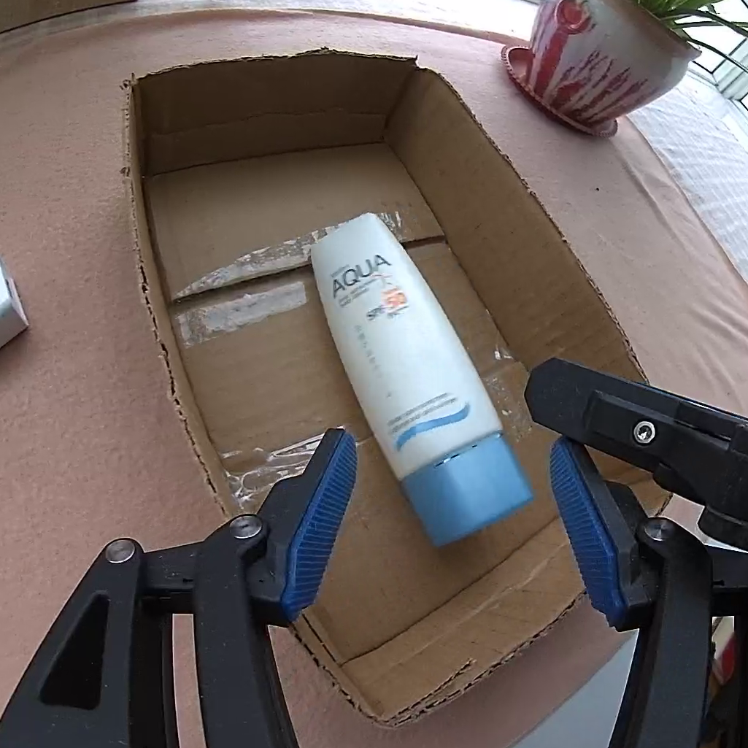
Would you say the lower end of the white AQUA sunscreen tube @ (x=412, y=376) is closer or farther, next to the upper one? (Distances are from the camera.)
closer
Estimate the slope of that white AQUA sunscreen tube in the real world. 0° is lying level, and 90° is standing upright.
6°
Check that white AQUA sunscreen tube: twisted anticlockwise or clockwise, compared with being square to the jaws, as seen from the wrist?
anticlockwise
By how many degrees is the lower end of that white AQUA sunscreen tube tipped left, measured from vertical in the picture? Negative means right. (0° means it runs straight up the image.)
-26
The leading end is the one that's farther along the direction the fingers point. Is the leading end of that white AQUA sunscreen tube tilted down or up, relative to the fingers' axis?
up
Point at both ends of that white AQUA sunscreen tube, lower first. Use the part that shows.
(x=489, y=526) and (x=340, y=224)
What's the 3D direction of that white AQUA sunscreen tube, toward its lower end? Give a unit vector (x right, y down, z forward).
[0.39, 0.86, -0.34]
